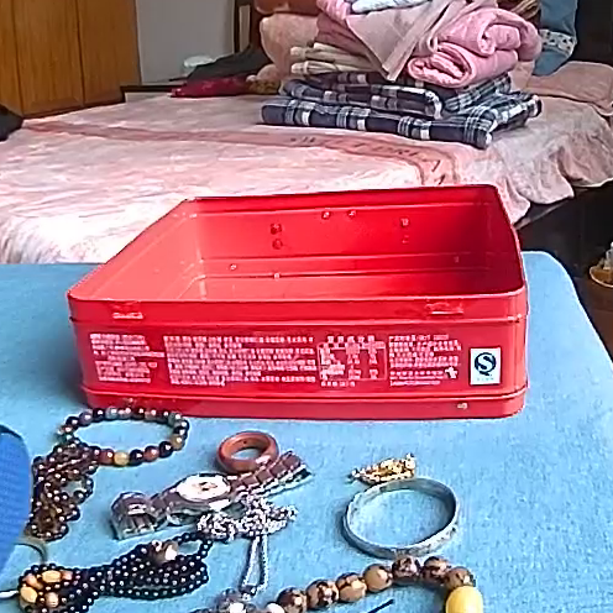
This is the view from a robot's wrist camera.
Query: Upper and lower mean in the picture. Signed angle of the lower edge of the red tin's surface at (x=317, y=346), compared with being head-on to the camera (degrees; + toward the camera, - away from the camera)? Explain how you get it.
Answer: Normal (right, down, forward): (-0.16, 0.36, -0.92)
Result: -24
